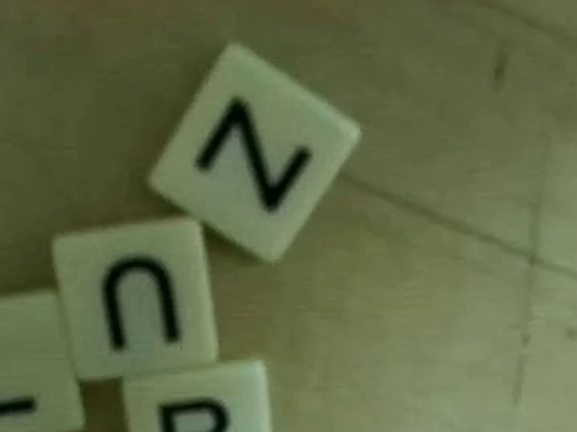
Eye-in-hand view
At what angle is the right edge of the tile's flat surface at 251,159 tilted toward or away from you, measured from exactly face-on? Away by 1°.
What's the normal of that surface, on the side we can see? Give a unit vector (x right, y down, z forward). [0.05, 0.17, -0.98]
